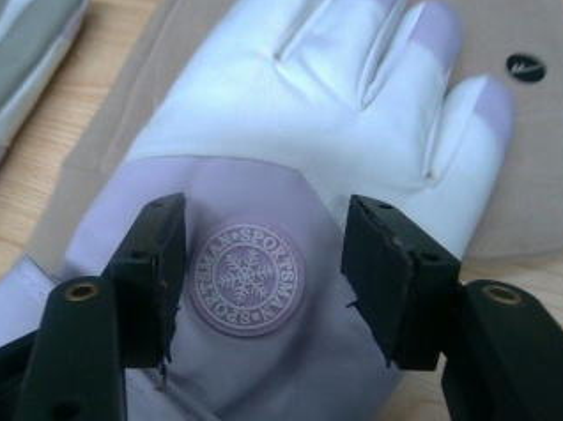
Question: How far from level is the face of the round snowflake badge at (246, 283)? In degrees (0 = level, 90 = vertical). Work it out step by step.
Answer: Normal (right, down, forward): (0.09, -0.18, -0.98)
Up: (0.03, -0.43, -0.90)
Result: 16°

